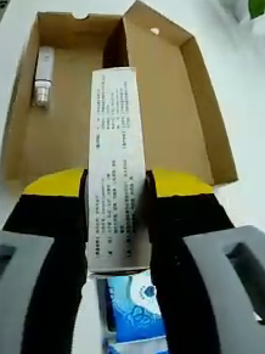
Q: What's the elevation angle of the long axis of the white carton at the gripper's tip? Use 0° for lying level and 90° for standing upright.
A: 4°
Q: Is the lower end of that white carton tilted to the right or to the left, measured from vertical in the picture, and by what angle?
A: 0°
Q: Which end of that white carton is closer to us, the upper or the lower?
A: The lower end
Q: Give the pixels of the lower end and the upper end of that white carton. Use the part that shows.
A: [117, 275] and [116, 67]
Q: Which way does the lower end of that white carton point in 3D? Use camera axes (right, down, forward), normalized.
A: (0.04, 0.94, -0.34)
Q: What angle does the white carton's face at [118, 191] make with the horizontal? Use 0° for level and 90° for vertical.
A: 9°
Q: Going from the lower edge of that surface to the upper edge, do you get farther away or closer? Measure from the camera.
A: Farther away
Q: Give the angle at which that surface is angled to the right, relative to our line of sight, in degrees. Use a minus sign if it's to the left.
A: 0
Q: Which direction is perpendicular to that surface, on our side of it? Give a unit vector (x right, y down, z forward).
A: (0.04, -0.35, -0.94)
